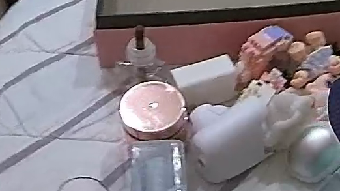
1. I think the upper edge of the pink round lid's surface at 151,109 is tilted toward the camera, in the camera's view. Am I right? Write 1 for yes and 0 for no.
0
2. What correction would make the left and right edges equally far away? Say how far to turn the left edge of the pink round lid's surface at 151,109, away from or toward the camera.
Turn it 6° toward the camera
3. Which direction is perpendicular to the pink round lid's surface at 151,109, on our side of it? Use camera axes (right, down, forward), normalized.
[-0.05, -0.57, -0.82]
